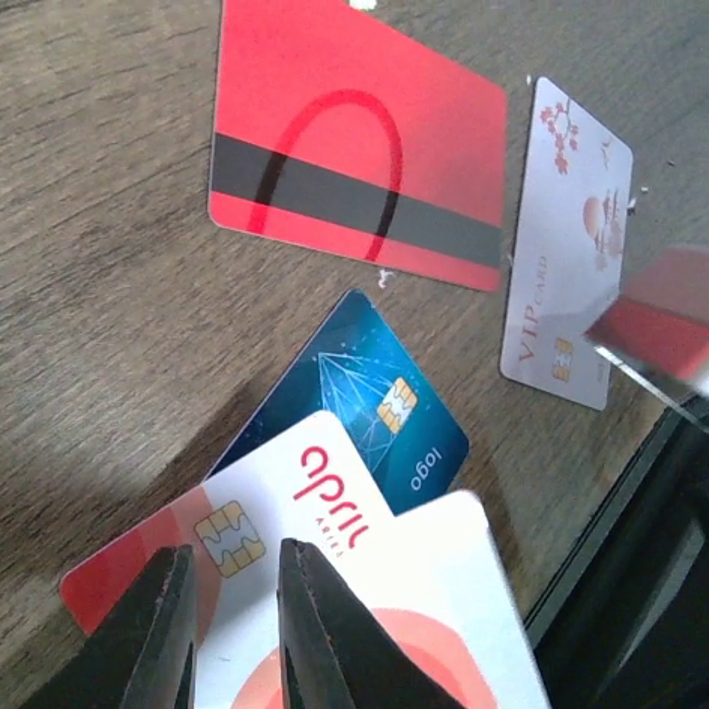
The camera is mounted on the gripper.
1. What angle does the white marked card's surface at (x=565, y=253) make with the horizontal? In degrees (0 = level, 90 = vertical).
0°
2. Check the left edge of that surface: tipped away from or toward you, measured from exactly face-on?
toward me
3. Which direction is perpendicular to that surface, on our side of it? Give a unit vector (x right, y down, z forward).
(0.68, -0.02, -0.73)
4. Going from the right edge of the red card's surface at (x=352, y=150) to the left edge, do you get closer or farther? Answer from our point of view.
closer
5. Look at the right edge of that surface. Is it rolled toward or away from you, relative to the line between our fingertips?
away from me
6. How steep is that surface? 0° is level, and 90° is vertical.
0°
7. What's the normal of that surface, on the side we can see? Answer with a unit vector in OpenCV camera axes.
(0.68, -0.02, -0.73)
